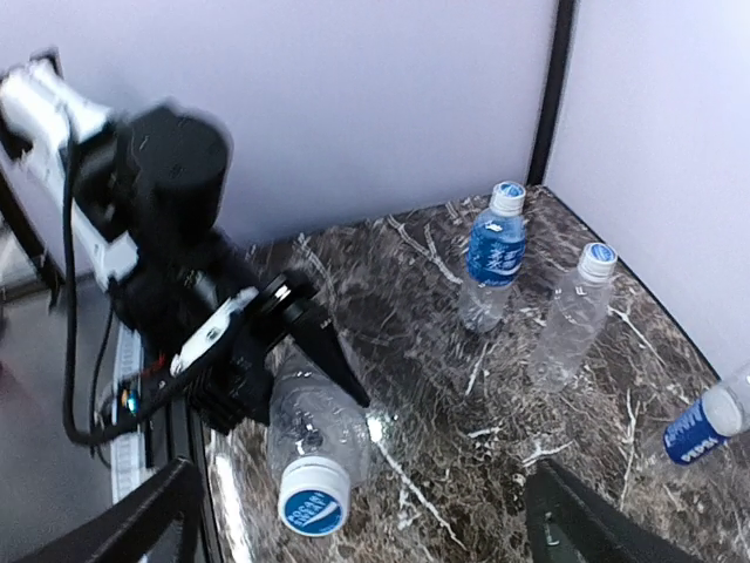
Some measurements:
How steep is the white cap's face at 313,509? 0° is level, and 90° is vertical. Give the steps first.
Normal (right, down, forward): [0.07, 0.10, -0.99]
Up: [-0.01, -0.69, -0.72]
Result: 50°
